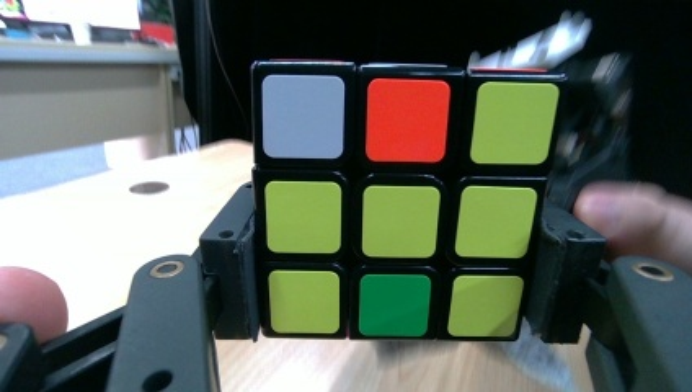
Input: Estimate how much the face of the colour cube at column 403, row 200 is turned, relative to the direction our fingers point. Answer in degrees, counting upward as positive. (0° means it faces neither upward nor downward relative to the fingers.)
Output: 3
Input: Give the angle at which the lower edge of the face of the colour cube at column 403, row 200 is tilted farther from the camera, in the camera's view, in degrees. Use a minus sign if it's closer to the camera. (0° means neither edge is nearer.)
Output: 16
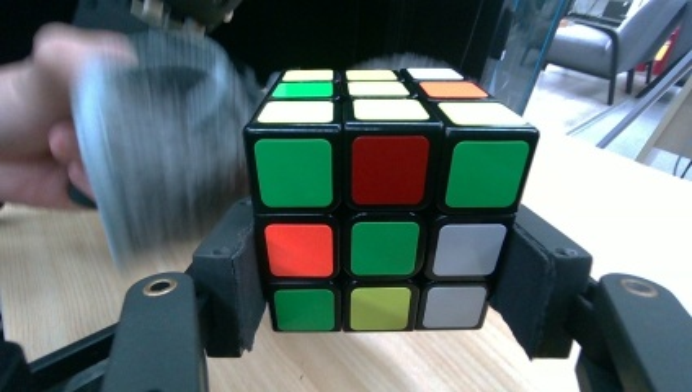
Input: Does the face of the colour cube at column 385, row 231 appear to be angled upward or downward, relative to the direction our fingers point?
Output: down
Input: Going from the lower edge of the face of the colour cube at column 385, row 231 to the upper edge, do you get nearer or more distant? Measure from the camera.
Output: nearer
